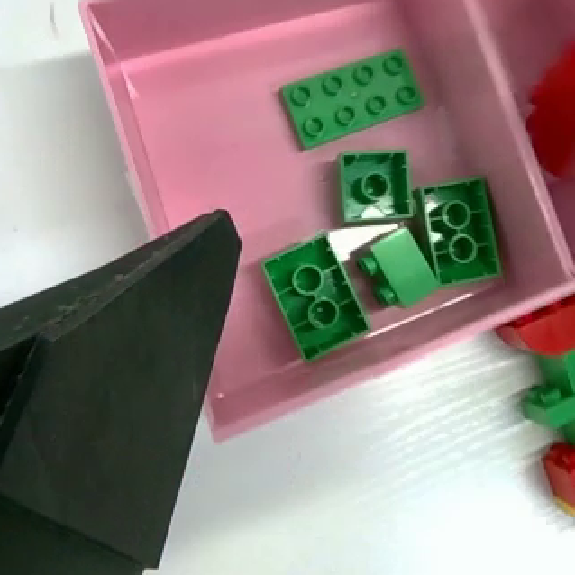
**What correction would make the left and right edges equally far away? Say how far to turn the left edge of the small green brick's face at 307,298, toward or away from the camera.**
turn it 6° away from the camera

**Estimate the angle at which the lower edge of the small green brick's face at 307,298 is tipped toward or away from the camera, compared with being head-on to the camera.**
7° away

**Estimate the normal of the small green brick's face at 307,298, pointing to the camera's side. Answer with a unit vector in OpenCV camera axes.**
x=0.08, y=0.10, z=-0.99

